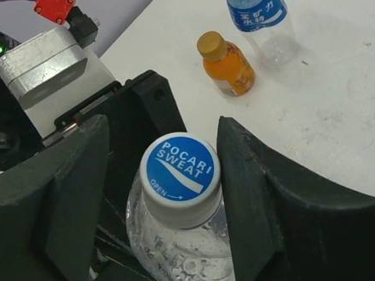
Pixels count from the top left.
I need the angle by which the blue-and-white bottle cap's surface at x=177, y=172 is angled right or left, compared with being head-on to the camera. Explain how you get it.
Normal (right, down, forward): (-0.08, -0.36, -0.93)
Result: left by 6°
